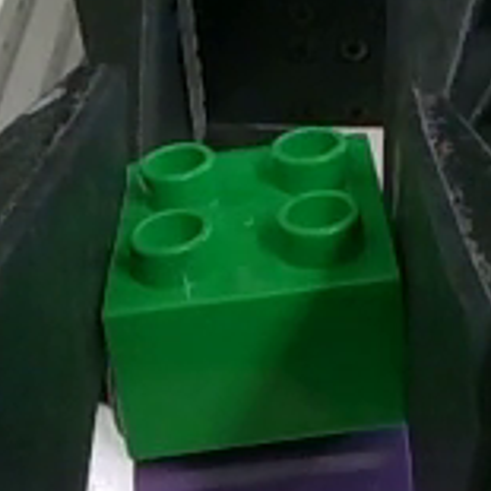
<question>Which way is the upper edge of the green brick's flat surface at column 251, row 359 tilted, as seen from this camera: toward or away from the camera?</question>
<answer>toward</answer>
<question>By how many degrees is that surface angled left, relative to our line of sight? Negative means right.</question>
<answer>-4</answer>
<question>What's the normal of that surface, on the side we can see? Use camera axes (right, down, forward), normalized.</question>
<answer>(0.05, 0.53, -0.84)</answer>
